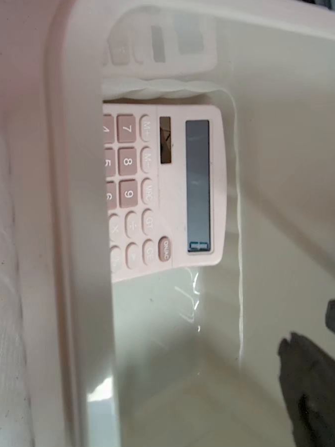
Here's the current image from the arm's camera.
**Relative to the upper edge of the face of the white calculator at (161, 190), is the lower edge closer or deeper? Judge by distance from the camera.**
deeper

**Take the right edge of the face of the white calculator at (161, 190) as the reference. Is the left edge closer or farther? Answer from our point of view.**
closer

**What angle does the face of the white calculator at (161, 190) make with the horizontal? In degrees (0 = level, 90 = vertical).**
3°

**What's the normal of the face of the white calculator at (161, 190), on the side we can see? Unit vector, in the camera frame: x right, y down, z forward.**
[0.62, 0.20, -0.76]

